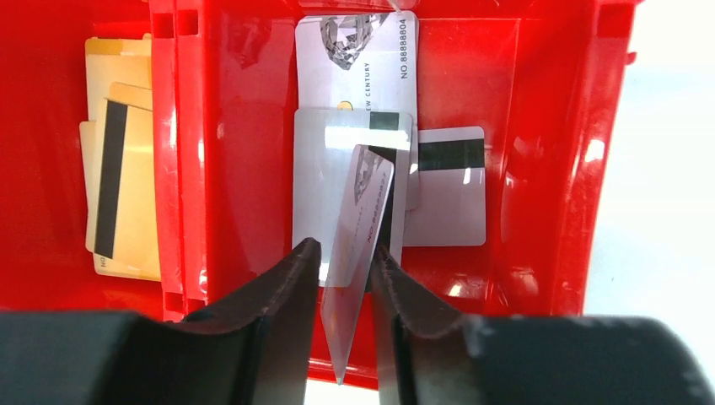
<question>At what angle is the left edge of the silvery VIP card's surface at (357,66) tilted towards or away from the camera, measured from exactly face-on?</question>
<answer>12° away</answer>
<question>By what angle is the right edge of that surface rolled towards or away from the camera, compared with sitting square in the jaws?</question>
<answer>12° towards</answer>
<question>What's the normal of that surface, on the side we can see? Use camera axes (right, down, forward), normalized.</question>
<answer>(-0.21, 0.10, -0.97)</answer>
